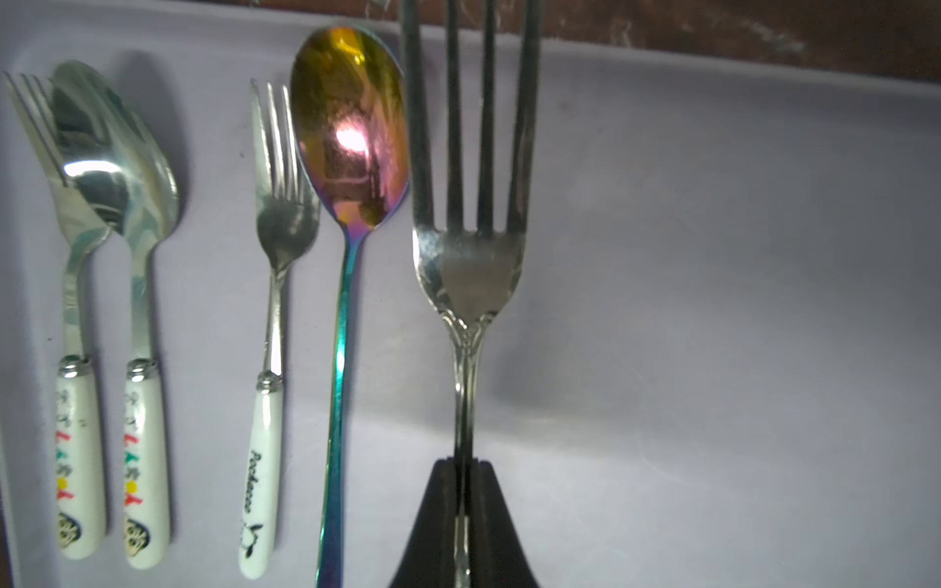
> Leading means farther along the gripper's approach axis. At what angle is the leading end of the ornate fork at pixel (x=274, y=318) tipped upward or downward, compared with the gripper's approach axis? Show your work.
Ends: upper (x=289, y=88); lower (x=259, y=577)
Axis, lower to upper (right, down, forward): (0.13, -0.98, -0.12)
Fingers: (-0.01, -0.46, 0.89)
Result: Up by 70 degrees.
